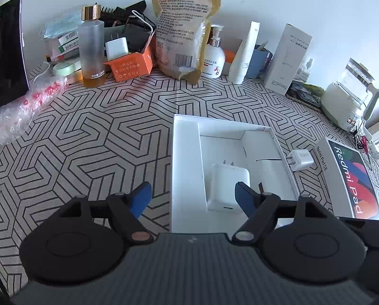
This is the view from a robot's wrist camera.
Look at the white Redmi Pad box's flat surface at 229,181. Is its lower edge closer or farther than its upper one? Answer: Closer
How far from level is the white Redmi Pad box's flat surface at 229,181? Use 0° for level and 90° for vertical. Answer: 0°
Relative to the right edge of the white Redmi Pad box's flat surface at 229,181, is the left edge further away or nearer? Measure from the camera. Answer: Nearer
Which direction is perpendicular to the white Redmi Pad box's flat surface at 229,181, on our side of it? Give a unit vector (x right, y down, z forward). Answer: x=0.18, y=-0.62, z=-0.76
